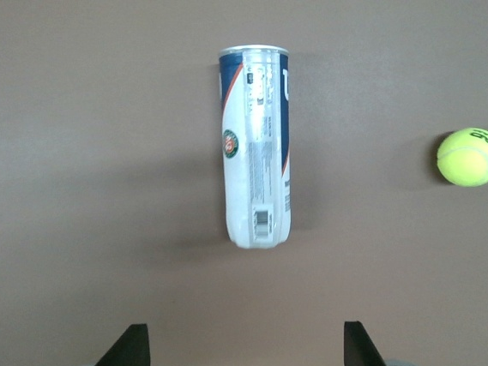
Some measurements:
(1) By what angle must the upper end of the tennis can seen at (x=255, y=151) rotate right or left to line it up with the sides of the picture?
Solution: turn it 2° right
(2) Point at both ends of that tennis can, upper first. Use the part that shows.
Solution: (x=250, y=45) and (x=259, y=248)
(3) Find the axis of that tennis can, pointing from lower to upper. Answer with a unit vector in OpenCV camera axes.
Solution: (-0.05, -0.99, -0.15)
